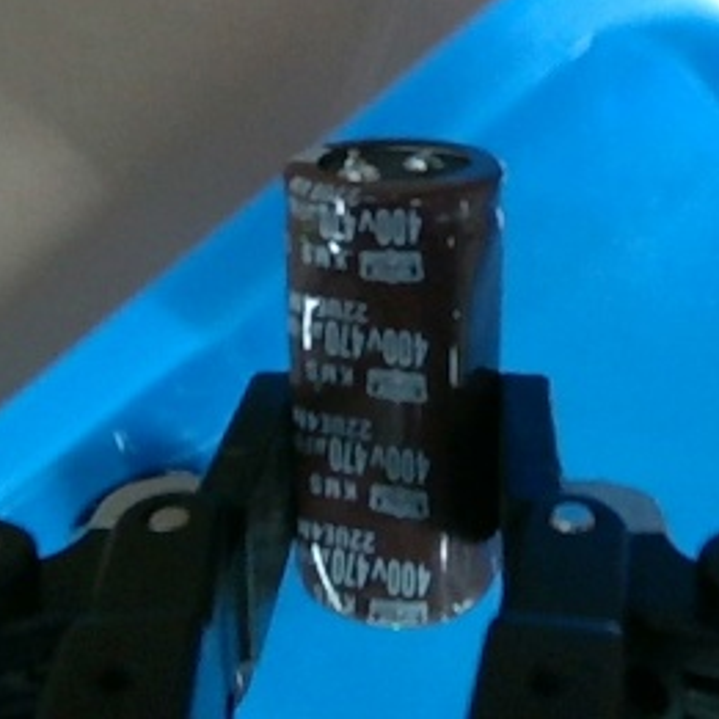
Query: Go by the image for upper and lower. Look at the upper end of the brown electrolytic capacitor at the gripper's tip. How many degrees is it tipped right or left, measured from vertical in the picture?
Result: 2 degrees right.
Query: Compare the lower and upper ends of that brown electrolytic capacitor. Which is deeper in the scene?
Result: Lower.
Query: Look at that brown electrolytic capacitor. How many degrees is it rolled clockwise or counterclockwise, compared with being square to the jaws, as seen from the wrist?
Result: 3 degrees clockwise.
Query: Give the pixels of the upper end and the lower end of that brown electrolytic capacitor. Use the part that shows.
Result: (402, 141) and (389, 626)
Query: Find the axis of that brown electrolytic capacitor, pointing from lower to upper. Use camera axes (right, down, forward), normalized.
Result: (0.01, -0.92, -0.39)
